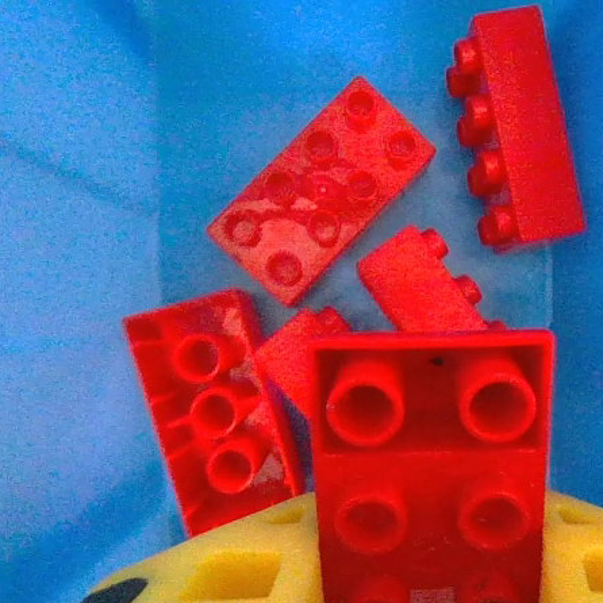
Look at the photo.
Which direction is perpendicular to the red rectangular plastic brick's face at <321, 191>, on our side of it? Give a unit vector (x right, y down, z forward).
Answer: (-0.09, -0.03, -1.00)
